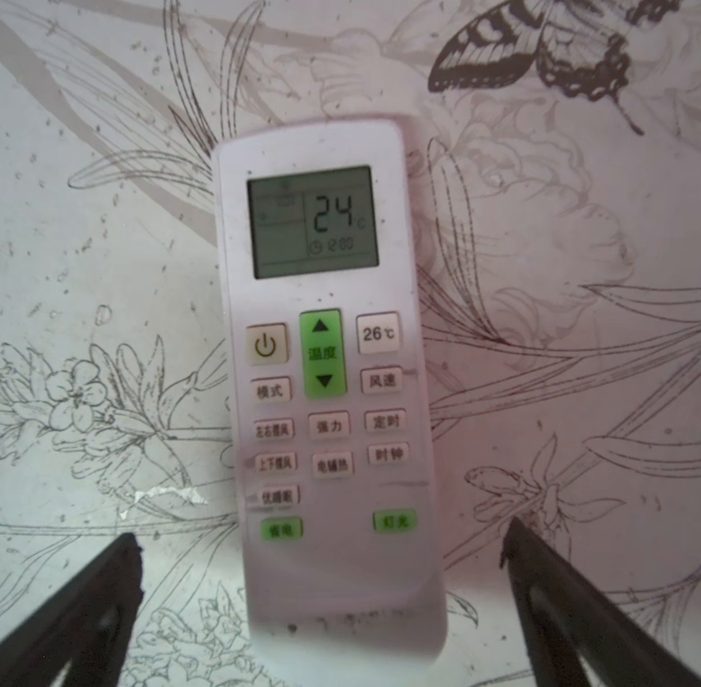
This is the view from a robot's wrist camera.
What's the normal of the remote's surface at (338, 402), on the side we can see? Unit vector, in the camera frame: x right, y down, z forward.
[0.01, 0.02, -1.00]
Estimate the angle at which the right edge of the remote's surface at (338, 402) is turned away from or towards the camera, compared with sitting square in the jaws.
4° towards the camera
